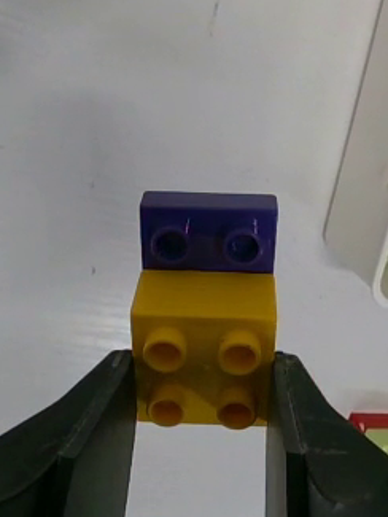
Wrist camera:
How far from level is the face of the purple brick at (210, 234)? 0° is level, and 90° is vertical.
25°
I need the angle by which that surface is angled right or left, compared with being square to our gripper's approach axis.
left by 1°
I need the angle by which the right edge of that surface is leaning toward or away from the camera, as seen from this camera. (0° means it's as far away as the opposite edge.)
toward by 2°
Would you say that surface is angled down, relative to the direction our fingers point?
nope
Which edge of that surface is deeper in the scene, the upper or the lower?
lower
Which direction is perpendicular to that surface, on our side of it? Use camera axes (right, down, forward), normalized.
[-0.06, 0.34, -0.94]
